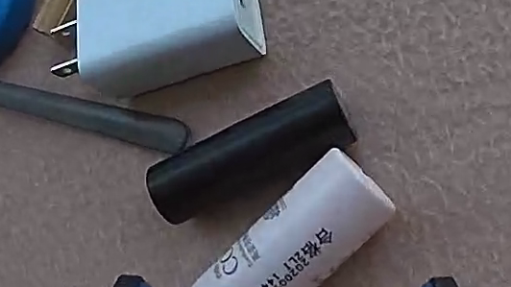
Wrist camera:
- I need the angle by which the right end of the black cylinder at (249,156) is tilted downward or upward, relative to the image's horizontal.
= up by 26°
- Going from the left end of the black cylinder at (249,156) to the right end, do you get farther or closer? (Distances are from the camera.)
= closer
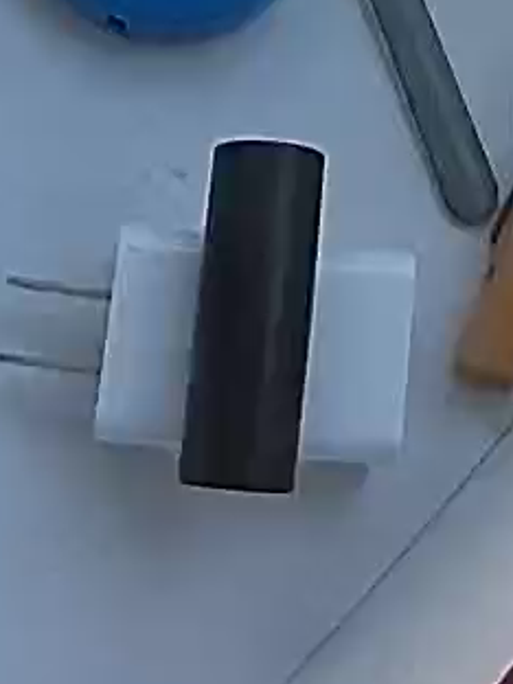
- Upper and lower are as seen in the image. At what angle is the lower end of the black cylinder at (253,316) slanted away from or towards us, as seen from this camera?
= away by 1°
